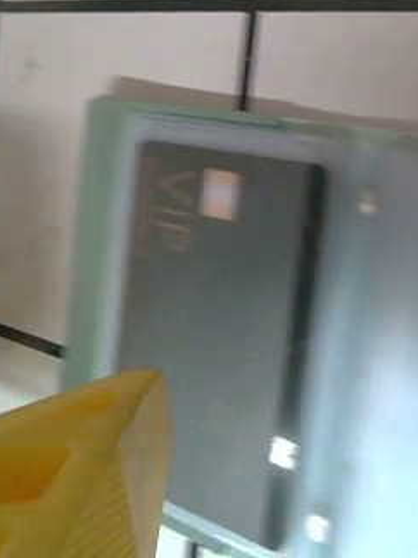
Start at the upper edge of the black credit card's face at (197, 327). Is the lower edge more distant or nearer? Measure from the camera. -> more distant
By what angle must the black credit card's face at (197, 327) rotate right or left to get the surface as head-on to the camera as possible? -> turn it right by 36°
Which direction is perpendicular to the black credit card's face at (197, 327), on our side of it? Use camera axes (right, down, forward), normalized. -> (-0.57, 0.16, -0.81)
